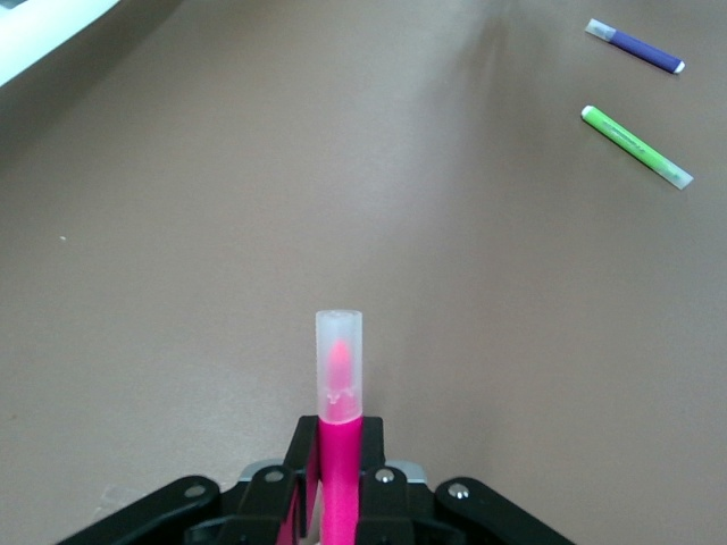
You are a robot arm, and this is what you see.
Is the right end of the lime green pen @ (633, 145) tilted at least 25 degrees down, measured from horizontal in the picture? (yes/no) Yes.
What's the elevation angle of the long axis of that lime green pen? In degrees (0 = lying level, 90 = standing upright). 1 degree.
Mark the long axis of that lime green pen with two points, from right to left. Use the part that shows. (688, 183) and (582, 109)
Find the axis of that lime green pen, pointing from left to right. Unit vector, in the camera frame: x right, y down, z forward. (0.70, 0.66, -0.25)
